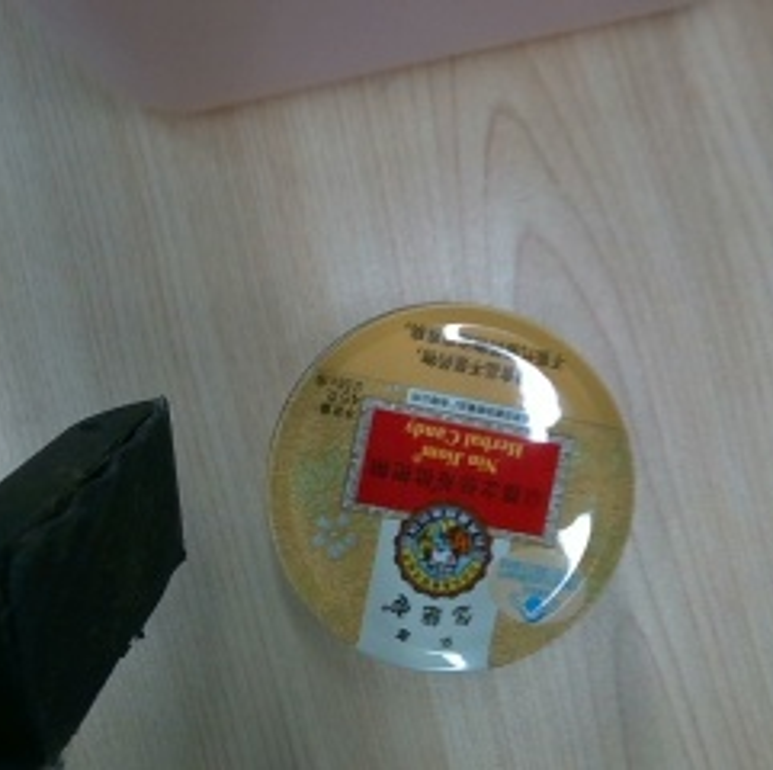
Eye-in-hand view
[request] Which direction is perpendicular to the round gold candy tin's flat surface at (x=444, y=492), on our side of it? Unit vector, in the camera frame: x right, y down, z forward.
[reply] [0.03, -0.02, -1.00]
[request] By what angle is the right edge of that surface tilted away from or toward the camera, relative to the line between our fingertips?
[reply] 4 degrees away
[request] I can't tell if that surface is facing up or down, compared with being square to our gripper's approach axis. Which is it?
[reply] Up
